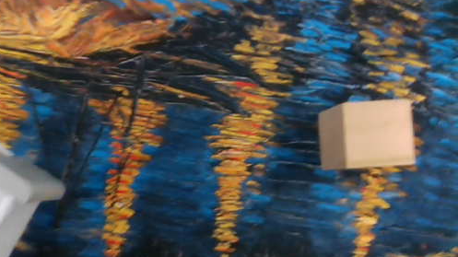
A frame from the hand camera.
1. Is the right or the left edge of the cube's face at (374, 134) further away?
the right edge
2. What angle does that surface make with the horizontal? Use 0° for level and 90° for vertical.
0 deg
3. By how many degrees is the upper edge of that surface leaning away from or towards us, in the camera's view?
away from us by 7 deg
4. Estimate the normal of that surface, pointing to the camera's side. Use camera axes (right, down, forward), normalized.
x=0.15, y=-0.12, z=-0.98
